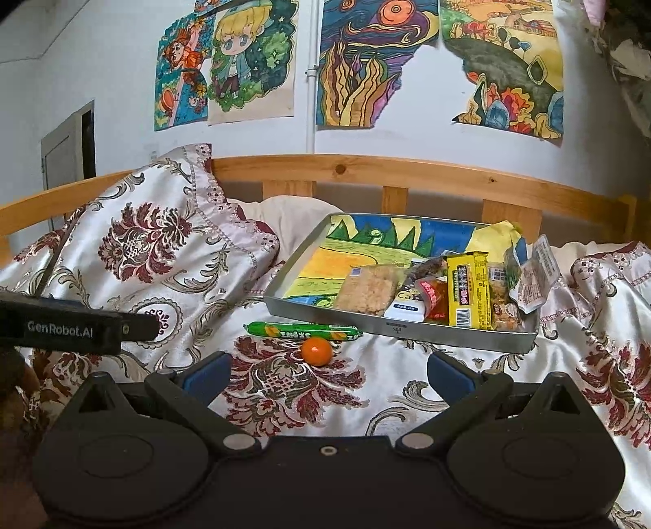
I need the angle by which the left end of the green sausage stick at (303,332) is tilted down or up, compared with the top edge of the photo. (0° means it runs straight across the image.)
Up by 3°.
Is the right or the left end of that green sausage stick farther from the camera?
The left end.
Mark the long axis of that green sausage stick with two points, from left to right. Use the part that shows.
(244,328) and (362,334)
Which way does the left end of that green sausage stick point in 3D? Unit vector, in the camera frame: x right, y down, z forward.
[-0.99, -0.01, 0.15]
